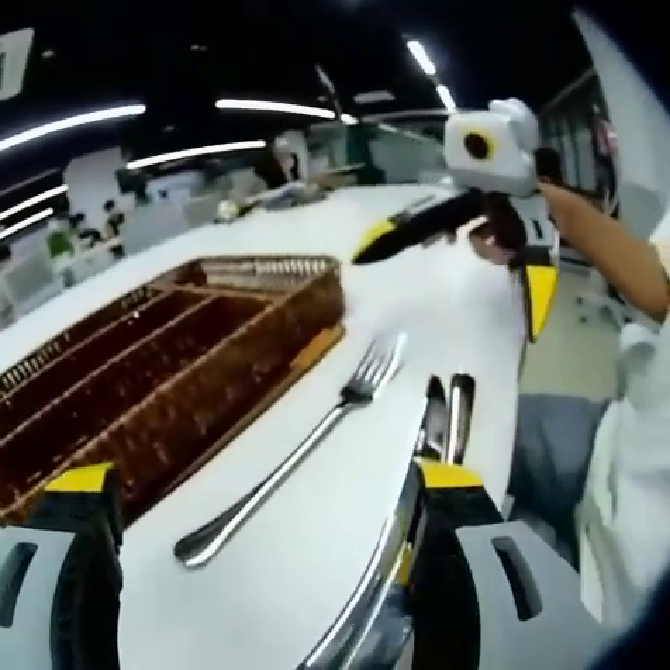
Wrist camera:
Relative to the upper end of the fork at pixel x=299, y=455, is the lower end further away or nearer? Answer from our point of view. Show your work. Ends: lower x=180, y=561; upper x=402, y=332
Axis, upper to lower (right, down, forward): (-0.54, 0.49, -0.68)
Result: Nearer.
